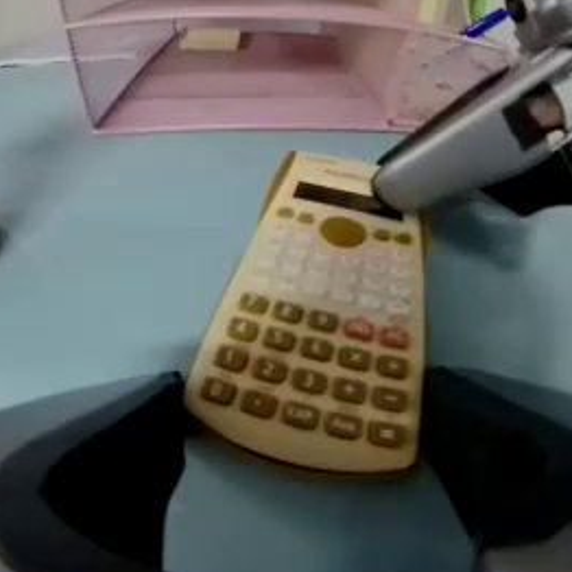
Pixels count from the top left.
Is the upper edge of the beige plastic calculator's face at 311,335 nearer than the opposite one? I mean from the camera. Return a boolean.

false

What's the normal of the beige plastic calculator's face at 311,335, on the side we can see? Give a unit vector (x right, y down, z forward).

(0.02, -0.59, -0.81)

